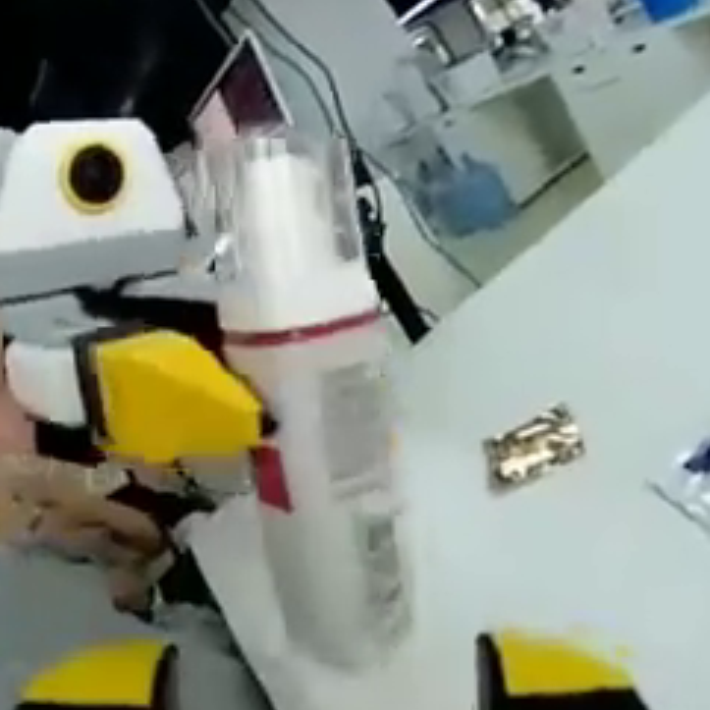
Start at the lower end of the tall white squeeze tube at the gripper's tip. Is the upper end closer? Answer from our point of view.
Yes
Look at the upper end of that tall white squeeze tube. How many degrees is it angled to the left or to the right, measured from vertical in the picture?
8° left
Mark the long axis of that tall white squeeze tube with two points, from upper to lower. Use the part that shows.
(276, 130) and (357, 670)
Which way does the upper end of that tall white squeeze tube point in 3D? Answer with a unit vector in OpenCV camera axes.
(-0.14, -0.99, -0.09)
